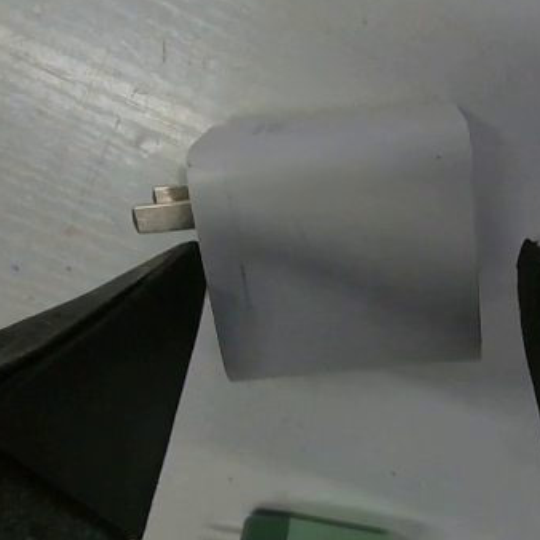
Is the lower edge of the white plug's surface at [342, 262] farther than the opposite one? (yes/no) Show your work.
Normal (right, down, forward): [-0.14, 0.43, -0.89]
Result: Yes.
